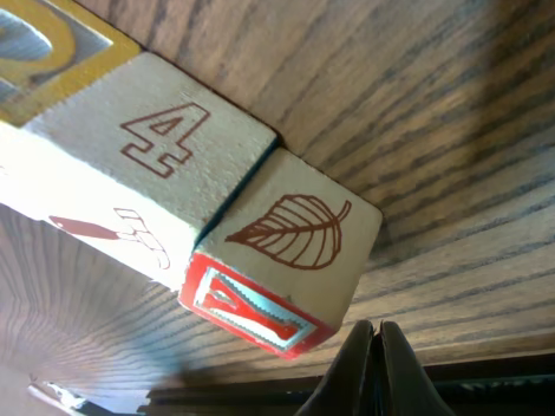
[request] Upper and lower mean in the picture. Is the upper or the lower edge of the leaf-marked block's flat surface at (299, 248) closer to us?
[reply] The lower edge
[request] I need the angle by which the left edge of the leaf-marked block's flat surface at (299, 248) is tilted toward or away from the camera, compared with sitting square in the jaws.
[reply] Toward the camera by 24 degrees
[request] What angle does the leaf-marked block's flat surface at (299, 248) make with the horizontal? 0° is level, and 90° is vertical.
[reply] 84 degrees
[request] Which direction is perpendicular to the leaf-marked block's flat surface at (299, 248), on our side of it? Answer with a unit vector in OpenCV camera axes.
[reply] (0.20, -0.44, -0.87)
